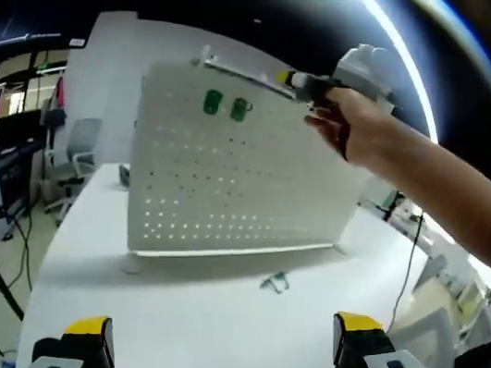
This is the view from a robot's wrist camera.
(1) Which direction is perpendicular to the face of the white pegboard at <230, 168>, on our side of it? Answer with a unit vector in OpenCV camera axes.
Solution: (0.45, 0.35, -0.82)
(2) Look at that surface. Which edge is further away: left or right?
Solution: the right edge
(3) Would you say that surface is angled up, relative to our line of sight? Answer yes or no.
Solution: no
